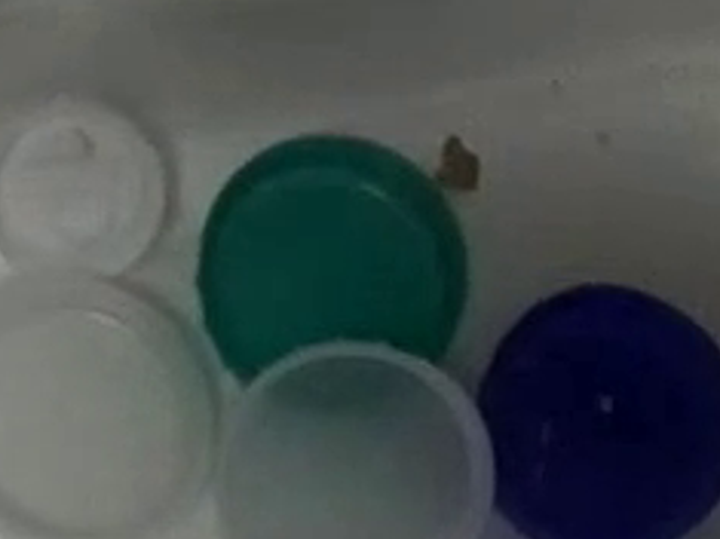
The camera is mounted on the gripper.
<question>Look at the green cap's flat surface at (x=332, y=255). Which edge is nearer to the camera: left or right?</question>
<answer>left</answer>
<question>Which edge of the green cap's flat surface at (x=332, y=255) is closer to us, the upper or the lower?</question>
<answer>lower</answer>
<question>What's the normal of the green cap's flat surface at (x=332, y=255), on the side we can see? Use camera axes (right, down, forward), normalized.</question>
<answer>x=0.23, y=-0.28, z=-0.93</answer>
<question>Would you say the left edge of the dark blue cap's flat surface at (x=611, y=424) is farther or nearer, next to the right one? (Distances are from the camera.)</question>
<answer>nearer</answer>
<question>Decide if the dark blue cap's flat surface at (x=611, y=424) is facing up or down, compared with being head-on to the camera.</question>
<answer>up</answer>
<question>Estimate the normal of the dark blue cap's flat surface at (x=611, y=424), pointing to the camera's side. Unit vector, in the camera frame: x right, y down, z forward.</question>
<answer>x=0.20, y=-0.27, z=-0.94</answer>
